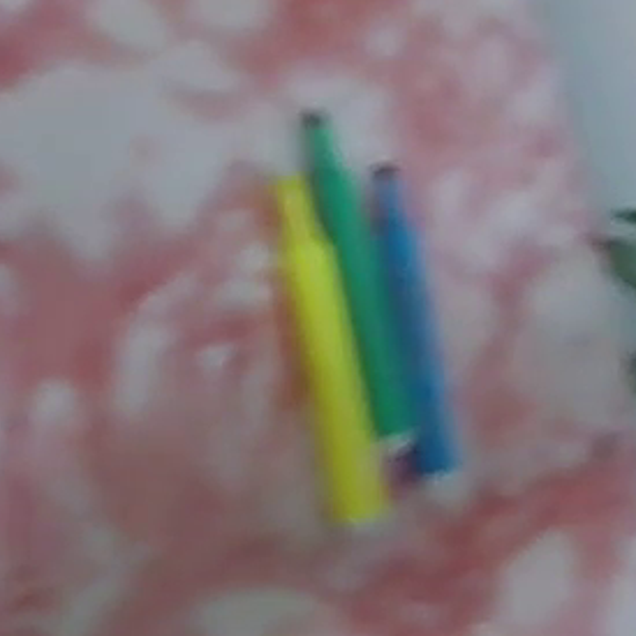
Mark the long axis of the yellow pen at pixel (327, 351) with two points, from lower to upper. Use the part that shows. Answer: (359, 525) and (291, 175)
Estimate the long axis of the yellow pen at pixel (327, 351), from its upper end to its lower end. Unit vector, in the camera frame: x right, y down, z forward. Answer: [0.21, 0.98, -0.06]
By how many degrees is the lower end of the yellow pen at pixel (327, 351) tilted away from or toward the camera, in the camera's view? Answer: 2 deg toward
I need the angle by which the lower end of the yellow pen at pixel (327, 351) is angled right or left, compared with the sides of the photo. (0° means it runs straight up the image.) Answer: 11 deg right
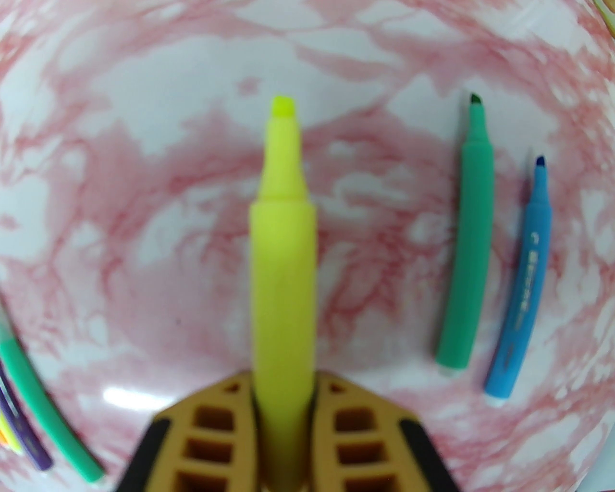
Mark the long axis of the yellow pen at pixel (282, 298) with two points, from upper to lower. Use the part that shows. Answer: (283, 96) and (284, 491)
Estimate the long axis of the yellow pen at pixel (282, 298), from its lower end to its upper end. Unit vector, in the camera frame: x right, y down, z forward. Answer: [0.00, -1.00, 0.02]
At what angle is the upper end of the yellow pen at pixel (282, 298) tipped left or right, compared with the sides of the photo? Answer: 0 deg
